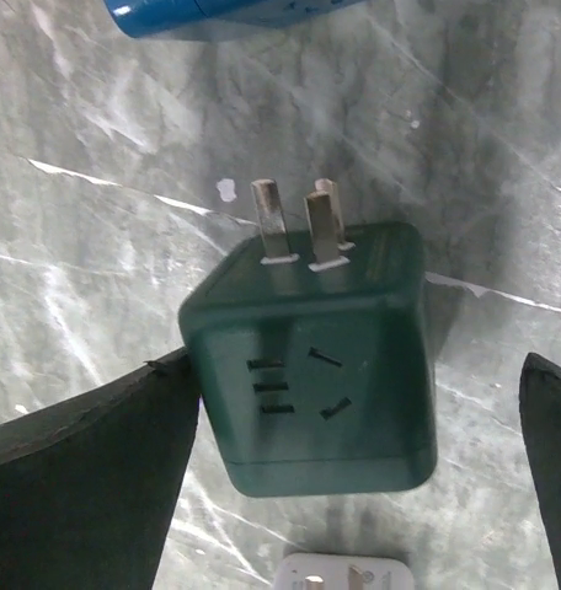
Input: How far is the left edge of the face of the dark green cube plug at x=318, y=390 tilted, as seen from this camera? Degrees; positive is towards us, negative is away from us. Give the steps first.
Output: Normal (right, down, forward): (-0.22, 0.39, -0.89)
Result: -11
